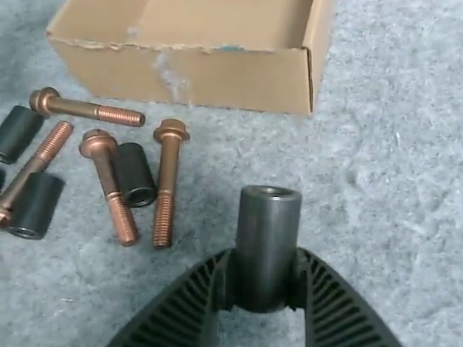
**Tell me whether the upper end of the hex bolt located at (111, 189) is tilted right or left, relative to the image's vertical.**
left

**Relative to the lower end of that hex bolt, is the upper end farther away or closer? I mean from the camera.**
farther away

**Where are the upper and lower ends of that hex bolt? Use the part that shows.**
(90, 130) and (131, 245)

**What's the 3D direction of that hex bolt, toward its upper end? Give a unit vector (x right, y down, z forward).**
(-0.40, -0.79, 0.47)

